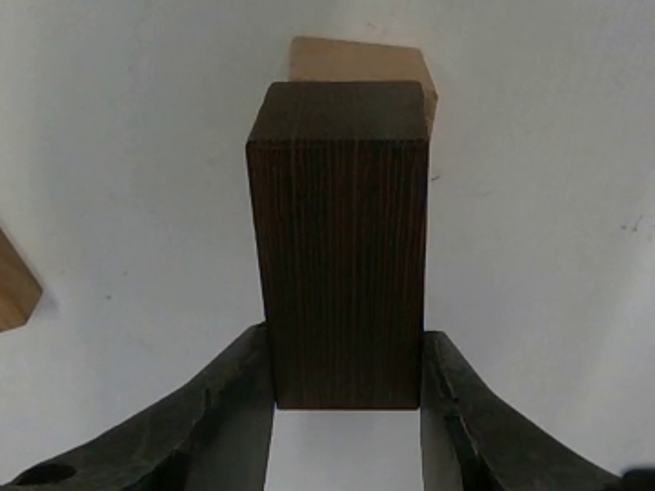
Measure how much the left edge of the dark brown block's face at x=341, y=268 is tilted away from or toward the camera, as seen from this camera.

3° away from the camera

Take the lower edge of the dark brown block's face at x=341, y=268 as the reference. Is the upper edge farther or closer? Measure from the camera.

Closer

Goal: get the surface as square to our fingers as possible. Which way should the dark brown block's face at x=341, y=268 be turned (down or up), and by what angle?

Turn it 18° down

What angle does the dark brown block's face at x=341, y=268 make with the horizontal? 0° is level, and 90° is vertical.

4°

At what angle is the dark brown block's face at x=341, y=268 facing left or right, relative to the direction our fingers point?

0°

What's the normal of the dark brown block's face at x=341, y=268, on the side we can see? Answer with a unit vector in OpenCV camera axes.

[-0.06, 0.52, -0.85]

